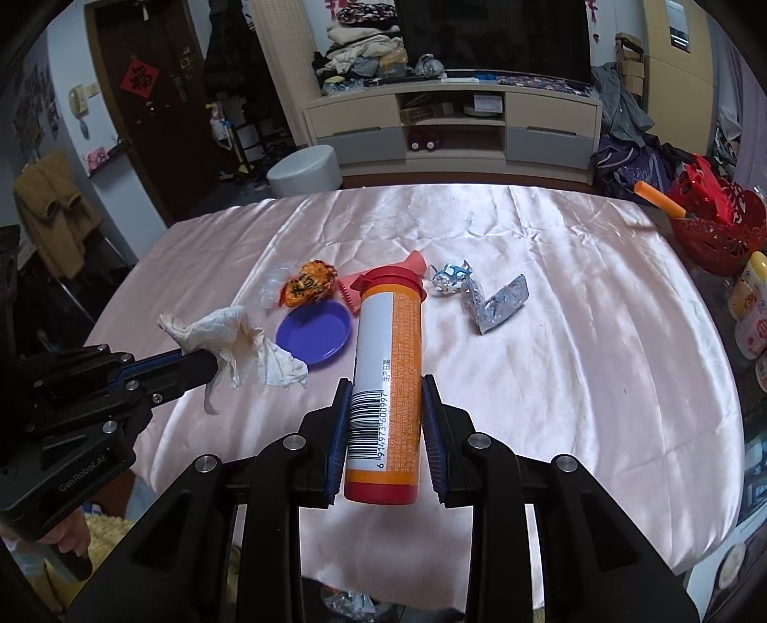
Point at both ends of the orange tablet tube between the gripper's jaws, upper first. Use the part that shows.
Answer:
<394, 250> and <378, 504>
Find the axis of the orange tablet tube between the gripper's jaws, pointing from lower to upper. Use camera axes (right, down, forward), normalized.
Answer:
x=0.06, y=-0.85, z=0.52
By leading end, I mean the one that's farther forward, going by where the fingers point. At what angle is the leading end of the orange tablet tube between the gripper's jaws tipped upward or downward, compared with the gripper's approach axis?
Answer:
45 degrees up
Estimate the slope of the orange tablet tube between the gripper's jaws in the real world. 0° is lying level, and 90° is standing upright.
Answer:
9 degrees
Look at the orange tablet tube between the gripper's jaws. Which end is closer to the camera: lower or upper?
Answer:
Lower
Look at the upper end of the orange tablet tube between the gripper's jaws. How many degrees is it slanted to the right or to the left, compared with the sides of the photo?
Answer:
4 degrees right
